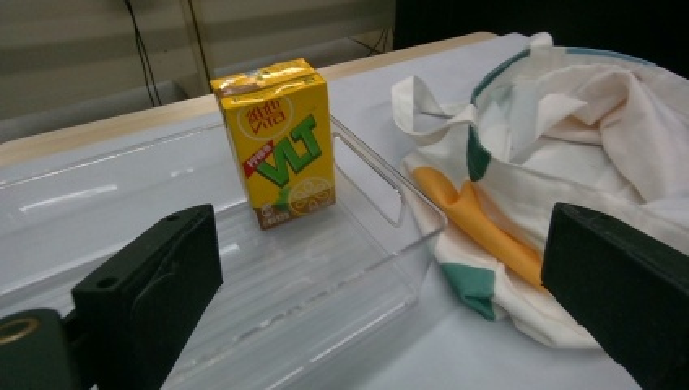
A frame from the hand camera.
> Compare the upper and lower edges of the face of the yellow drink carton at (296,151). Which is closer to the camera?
upper
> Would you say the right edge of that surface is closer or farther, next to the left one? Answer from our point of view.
farther
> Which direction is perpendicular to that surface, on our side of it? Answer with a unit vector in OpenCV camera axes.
(0.44, 0.62, -0.64)
